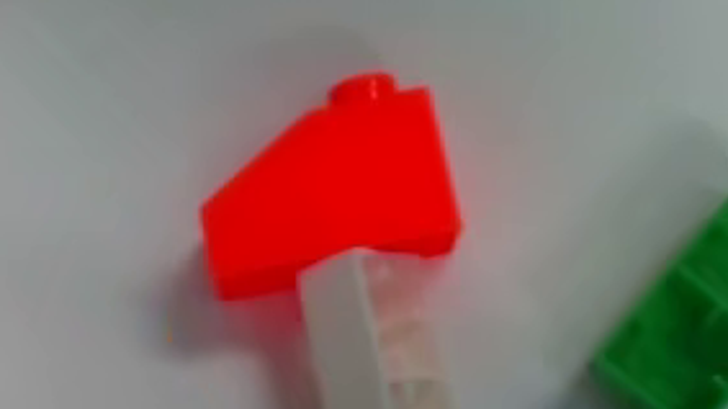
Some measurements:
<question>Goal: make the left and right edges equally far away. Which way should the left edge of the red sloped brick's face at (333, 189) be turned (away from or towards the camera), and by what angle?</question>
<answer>turn it 4° towards the camera</answer>
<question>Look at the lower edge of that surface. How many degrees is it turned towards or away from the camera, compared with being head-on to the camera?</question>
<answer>12° towards</answer>
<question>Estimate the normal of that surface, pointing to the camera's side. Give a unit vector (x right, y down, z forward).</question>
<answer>(-0.04, -0.20, -0.98)</answer>
